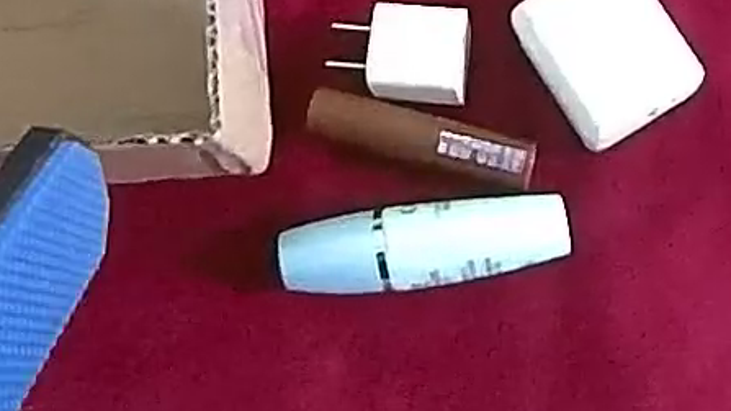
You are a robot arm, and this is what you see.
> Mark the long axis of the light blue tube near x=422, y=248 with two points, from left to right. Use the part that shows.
x=274, y=265 and x=569, y=224
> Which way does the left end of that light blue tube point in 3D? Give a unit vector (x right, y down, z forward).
[-0.98, 0.14, 0.14]
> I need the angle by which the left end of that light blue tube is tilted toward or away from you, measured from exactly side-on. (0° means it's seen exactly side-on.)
away by 6 degrees
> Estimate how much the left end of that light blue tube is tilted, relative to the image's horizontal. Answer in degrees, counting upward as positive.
-8
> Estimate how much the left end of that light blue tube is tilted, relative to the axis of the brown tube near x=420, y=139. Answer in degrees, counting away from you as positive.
-4
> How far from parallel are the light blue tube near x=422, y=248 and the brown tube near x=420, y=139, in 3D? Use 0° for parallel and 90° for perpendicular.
25 degrees
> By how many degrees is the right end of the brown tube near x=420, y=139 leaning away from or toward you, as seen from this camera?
toward by 11 degrees
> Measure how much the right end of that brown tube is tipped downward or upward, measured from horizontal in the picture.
down by 16 degrees
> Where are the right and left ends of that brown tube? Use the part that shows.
x=533, y=170 and x=308, y=106
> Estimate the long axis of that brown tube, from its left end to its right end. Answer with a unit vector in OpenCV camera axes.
[0.93, 0.29, -0.22]
